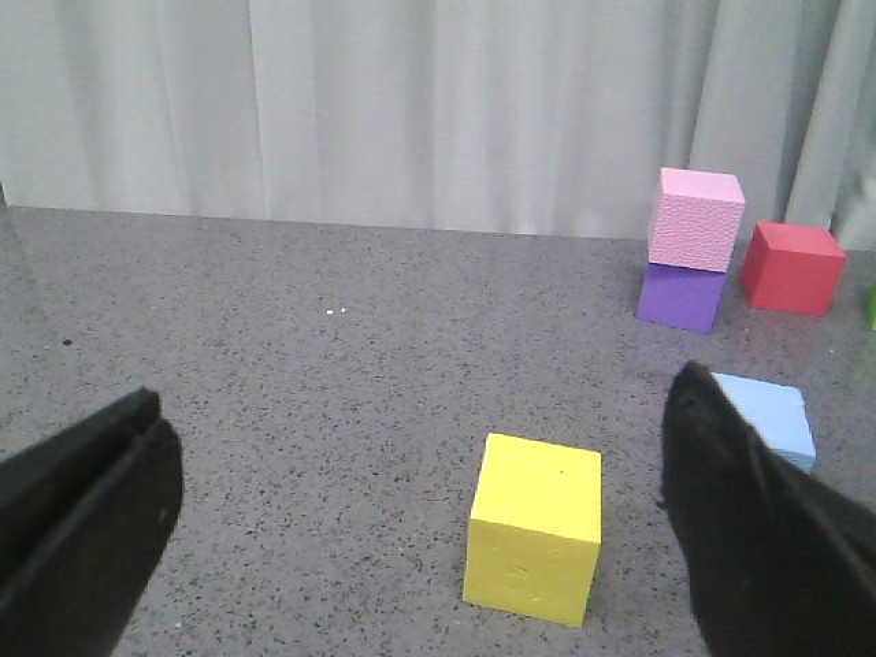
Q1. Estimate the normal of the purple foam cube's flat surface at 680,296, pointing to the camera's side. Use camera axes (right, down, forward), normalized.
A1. [-0.37, 0.54, -0.76]

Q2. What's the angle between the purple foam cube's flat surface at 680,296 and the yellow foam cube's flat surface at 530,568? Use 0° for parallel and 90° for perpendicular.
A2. 9 degrees

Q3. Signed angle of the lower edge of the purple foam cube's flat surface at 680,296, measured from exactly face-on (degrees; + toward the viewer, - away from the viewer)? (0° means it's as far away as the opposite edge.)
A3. -30

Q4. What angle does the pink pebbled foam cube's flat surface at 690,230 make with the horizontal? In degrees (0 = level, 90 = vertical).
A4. 90 degrees

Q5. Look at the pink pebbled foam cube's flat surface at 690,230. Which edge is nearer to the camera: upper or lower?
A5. Upper

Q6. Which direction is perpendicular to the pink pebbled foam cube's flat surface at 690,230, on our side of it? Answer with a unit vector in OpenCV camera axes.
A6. [-0.30, 0.52, -0.80]

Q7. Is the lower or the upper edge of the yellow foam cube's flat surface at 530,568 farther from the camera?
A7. Lower

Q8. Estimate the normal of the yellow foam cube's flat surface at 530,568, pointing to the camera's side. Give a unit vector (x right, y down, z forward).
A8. [-0.22, 0.53, -0.82]

